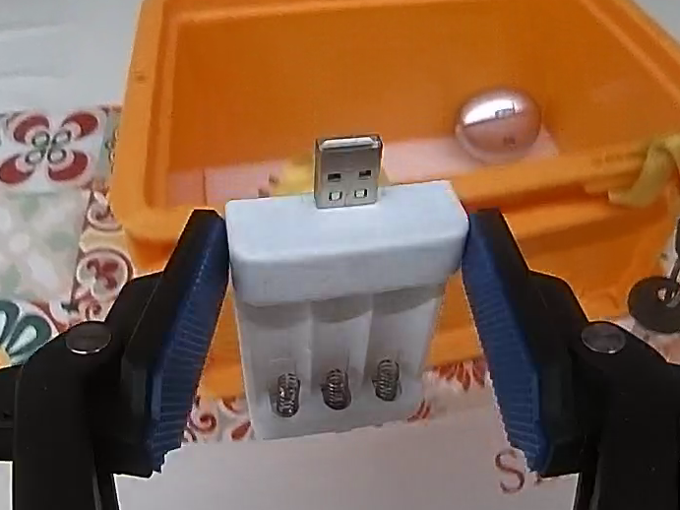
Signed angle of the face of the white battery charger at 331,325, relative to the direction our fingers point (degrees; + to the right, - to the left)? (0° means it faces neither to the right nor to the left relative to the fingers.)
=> 10
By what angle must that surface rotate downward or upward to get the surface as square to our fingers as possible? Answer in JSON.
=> {"turn": "up", "degrees": 13}
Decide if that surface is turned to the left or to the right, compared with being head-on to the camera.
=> Right.
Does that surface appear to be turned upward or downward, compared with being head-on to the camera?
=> Down.
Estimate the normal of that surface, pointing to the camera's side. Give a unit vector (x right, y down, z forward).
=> x=0.17, y=0.71, z=-0.69
